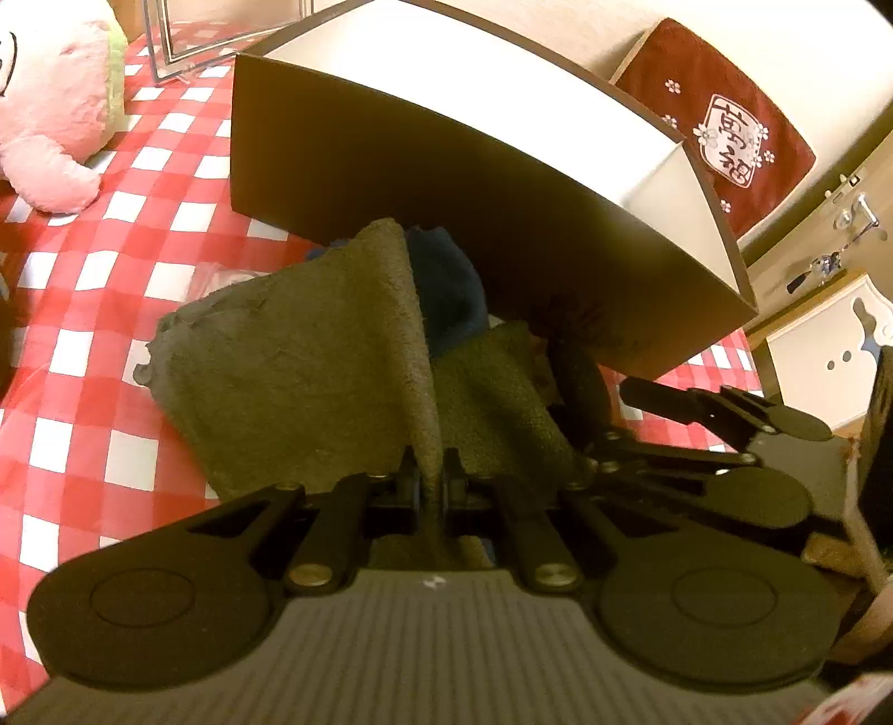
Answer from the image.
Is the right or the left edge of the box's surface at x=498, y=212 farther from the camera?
The left edge
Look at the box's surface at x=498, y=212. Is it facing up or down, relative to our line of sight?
Down
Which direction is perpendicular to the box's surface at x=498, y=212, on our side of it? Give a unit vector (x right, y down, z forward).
x=-0.22, y=0.83, z=-0.51
